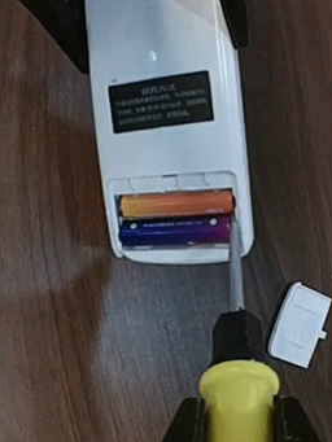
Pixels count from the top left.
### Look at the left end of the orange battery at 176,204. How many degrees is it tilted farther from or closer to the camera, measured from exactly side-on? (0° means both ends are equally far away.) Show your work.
Ends: left 119,208; right 233,200
Axis, right to left (right, down, forward): (-0.95, 0.06, 0.32)
Result: farther from the camera by 18 deg

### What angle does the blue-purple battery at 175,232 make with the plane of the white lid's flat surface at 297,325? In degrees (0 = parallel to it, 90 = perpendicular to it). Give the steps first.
Ends: right 231,229; left 119,234
Axis, left to right (right, down, forward): (0.94, -0.05, -0.32)
Other normal: (0.28, -0.09, -0.95)
Result: 35 deg

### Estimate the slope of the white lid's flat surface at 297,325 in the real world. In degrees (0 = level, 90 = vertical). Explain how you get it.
Normal (right, down, forward): (0.28, -0.09, -0.95)
Up: (0.25, -0.12, -0.96)
Result: 2 deg

